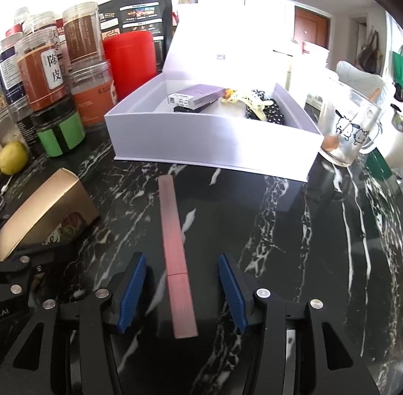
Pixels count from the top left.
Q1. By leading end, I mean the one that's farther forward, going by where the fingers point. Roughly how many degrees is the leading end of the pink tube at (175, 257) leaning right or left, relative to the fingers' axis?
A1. 10° left.

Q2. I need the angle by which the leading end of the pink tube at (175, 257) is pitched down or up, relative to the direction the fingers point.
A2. 37° up.

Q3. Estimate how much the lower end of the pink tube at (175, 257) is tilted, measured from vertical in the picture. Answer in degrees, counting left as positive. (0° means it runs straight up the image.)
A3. -7

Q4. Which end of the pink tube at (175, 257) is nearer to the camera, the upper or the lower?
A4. Lower.

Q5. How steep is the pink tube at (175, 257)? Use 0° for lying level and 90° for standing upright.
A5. 0°.

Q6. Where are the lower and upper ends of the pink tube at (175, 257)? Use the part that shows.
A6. (186, 338) and (165, 175)

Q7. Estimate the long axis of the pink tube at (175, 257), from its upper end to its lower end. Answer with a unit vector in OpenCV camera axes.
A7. (0.20, 0.74, -0.64)

